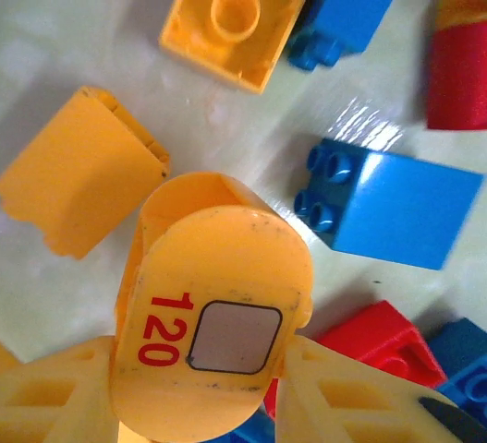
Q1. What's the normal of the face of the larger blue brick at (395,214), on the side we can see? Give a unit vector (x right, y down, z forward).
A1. x=0.20, y=0.33, z=-0.92

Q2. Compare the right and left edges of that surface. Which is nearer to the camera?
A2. The left edge.

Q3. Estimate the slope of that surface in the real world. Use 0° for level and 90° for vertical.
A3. 0°.

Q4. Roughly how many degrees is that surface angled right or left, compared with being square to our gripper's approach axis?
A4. Right by 5°.

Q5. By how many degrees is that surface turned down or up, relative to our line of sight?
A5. Down by 21°.

